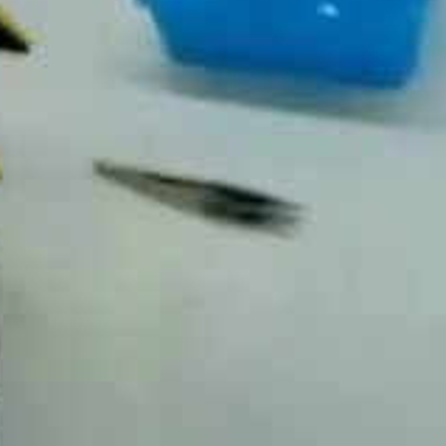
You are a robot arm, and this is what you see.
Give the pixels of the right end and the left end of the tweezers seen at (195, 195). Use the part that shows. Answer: (299, 218) and (93, 167)
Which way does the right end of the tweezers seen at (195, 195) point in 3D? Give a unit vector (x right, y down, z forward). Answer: (0.88, 0.21, -0.43)
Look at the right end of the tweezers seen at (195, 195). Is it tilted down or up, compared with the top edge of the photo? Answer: down
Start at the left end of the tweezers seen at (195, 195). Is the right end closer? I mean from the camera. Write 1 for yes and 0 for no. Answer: 1
